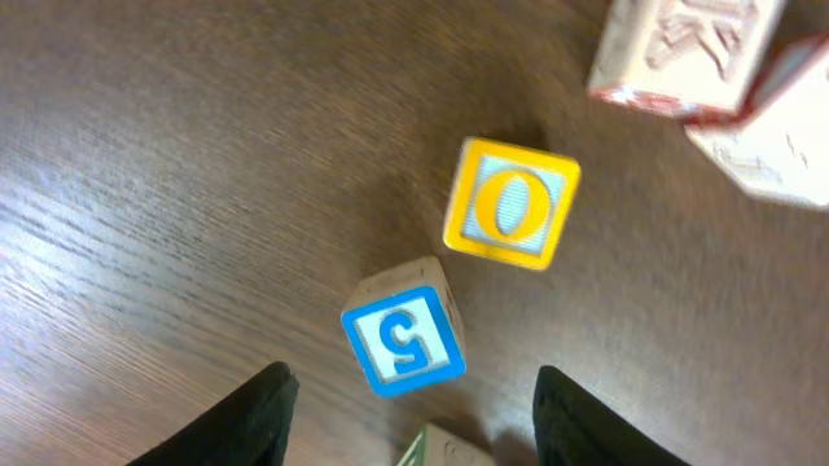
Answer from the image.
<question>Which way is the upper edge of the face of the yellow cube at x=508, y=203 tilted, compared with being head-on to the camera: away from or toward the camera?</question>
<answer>toward</answer>
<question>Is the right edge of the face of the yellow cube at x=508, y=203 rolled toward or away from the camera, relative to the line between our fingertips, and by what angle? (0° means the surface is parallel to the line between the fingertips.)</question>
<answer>5° toward</answer>
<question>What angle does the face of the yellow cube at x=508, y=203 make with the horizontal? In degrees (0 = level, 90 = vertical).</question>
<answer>1°</answer>
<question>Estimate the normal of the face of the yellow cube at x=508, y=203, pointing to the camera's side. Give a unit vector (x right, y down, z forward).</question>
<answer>(-0.08, 0.21, -0.98)</answer>
